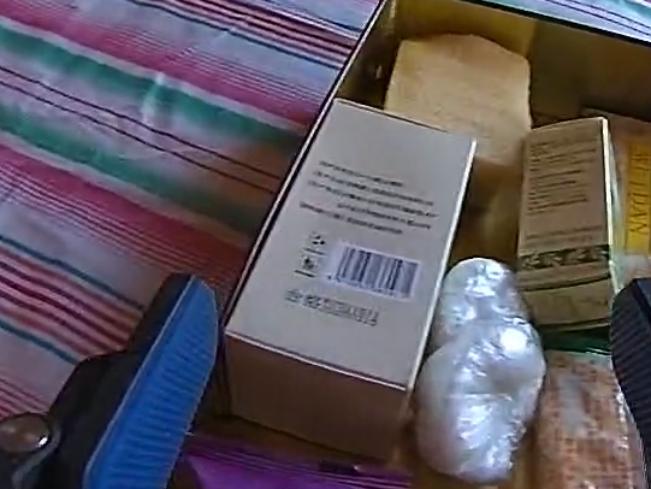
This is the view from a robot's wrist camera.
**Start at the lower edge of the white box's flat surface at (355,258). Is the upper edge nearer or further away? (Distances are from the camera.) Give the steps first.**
Normal (right, down, forward): (0.05, -0.60, -0.80)
Result: Further away

